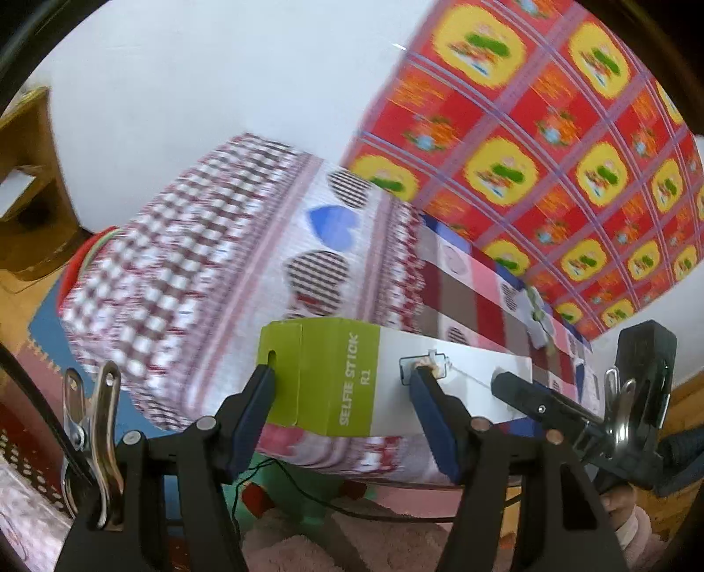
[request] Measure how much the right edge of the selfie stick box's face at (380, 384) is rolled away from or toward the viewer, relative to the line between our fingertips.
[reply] away from the viewer by 28 degrees
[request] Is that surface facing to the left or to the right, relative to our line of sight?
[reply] to the right
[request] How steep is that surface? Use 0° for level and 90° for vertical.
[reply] 14 degrees
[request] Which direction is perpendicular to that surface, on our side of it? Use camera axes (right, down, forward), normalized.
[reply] x=0.52, y=-0.29, z=-0.81
